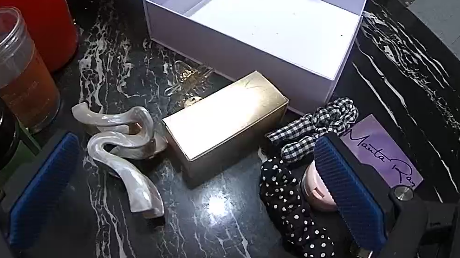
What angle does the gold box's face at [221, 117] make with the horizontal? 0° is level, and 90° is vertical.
3 degrees
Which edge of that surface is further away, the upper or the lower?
upper
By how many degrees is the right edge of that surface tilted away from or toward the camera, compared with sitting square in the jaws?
2 degrees toward
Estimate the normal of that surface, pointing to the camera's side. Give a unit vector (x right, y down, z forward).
[0.08, -0.49, -0.87]
